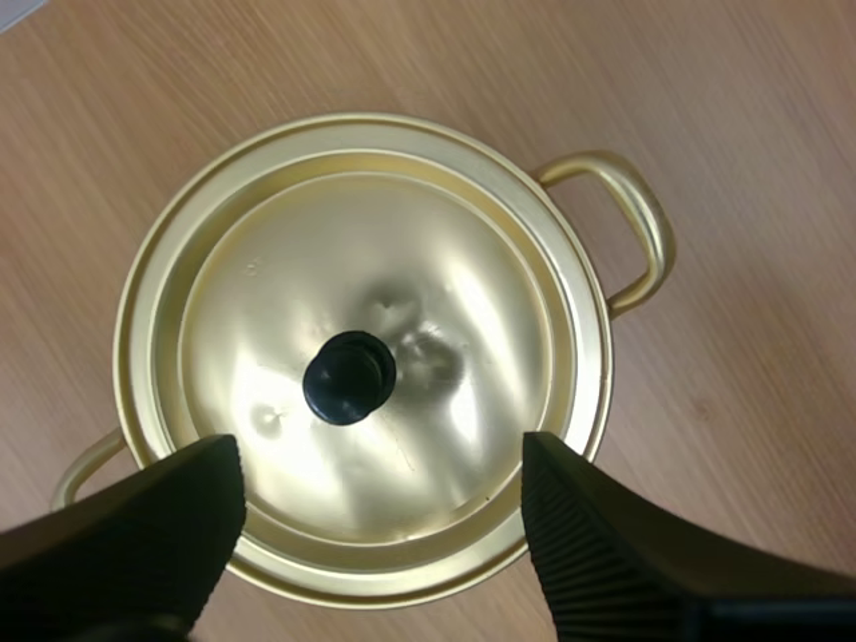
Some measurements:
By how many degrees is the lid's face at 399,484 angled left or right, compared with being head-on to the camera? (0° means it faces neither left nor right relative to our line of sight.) 7° left
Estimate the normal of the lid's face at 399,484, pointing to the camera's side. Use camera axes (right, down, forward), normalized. x=-0.06, y=0.03, z=-1.00
